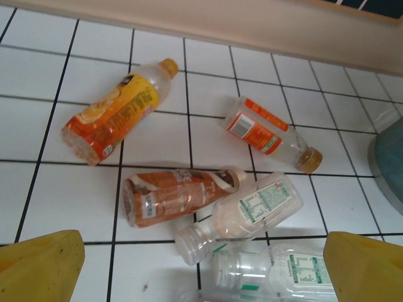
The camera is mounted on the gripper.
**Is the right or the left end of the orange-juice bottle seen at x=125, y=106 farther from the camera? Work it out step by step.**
Ends: right x=175, y=62; left x=74, y=152
Axis, left to right (right, down, forward): x=0.47, y=-0.67, z=0.57
Result: right

